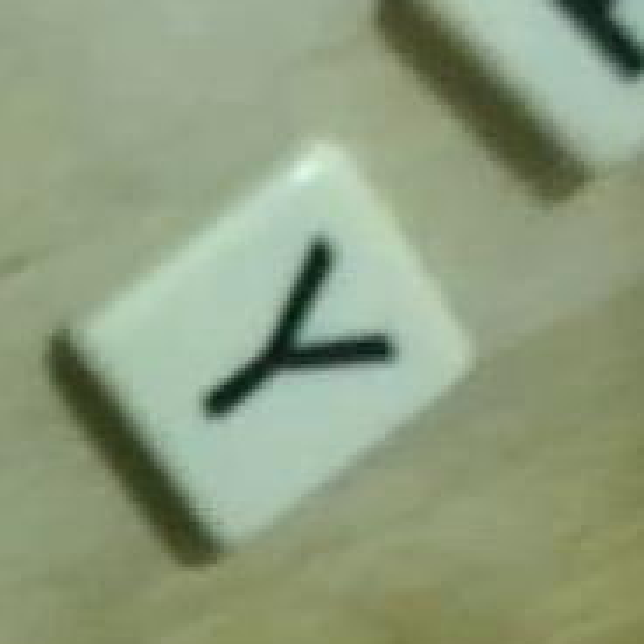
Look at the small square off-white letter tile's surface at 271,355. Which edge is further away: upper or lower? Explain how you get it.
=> Normal (right, down, forward): x=0.43, y=0.20, z=-0.88
Result: lower
